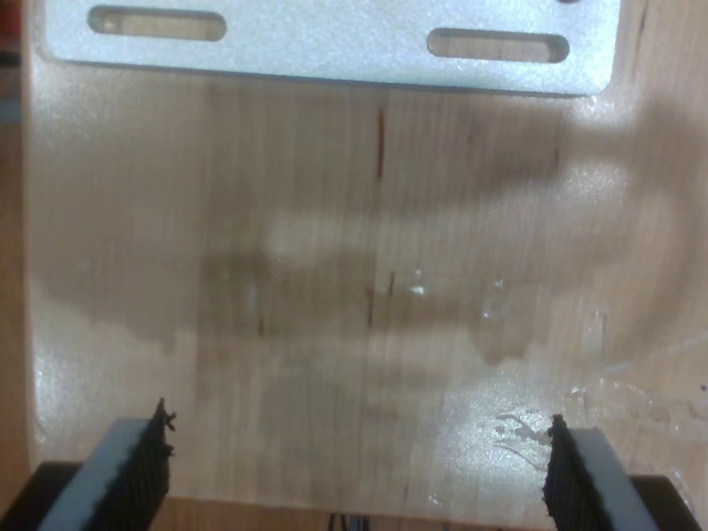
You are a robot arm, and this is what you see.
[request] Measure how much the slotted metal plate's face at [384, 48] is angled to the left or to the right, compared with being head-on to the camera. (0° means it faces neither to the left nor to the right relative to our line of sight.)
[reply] 0 degrees
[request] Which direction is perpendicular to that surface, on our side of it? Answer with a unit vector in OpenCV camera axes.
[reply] (-0.05, 0.22, -0.97)
